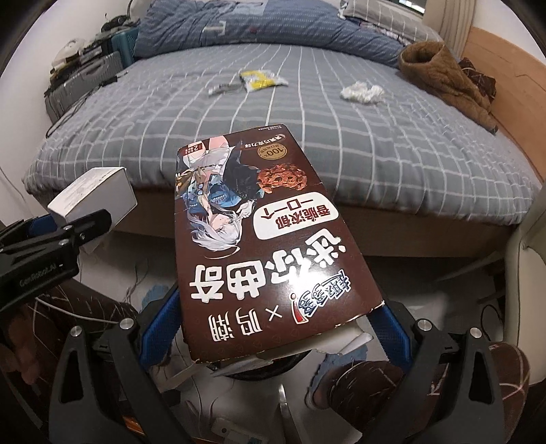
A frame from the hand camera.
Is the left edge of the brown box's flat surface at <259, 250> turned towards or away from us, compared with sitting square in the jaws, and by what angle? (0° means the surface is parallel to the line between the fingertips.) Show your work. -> Normal (right, down, forward): [-0.07, -0.54, -0.84]
Line between the fingertips: [1.00, 0.00, -0.02]
Result: Away from us by 3°
